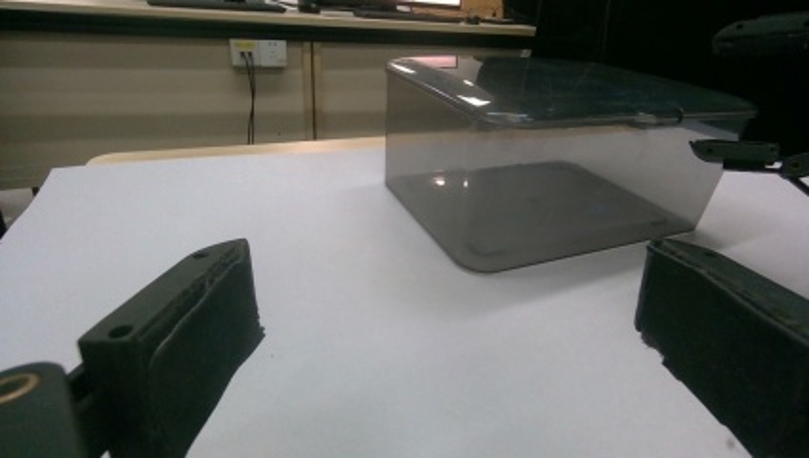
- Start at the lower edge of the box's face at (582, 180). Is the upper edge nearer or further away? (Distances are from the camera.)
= nearer
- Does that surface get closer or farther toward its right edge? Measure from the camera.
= farther
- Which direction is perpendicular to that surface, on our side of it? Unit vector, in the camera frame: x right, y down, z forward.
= x=0.37, y=0.48, z=-0.79
